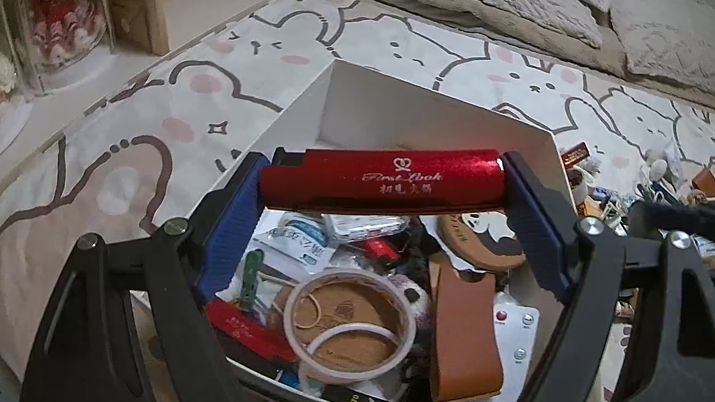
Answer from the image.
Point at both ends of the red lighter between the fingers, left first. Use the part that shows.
260,178 and 504,179
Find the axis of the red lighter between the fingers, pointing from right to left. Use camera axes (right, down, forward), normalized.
[-1.00, -0.02, 0.08]
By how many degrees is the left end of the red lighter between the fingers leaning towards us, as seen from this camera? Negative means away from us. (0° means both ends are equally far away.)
-1
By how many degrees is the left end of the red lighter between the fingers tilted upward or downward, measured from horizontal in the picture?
0°.
